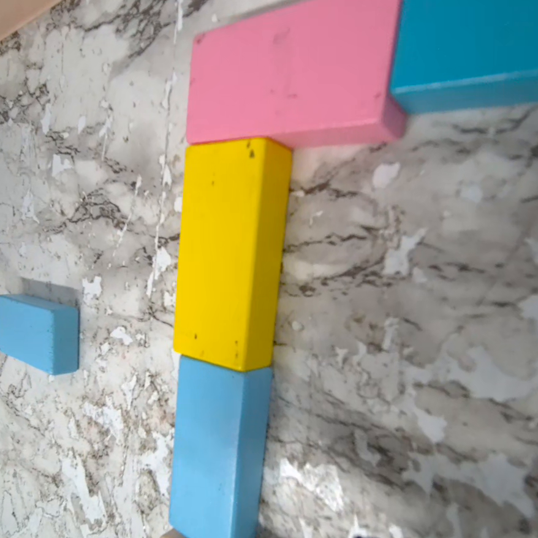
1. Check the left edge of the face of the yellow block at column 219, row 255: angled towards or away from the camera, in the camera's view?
away from the camera
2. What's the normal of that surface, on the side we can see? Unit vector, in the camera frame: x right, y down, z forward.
(-0.52, -0.04, -0.85)
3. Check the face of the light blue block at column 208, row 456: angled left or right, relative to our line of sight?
left
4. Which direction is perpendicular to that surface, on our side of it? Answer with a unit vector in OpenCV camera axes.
(-0.53, -0.03, -0.85)
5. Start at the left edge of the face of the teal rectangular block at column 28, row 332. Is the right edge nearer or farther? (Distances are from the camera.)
nearer
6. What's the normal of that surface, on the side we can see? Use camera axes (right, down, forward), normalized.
(-0.53, -0.03, -0.85)
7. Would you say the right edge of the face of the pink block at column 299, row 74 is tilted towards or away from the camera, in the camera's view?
towards the camera
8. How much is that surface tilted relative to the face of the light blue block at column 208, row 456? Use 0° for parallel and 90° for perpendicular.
1°
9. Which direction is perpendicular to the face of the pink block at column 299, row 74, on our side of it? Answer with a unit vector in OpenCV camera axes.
(-0.53, -0.05, -0.85)
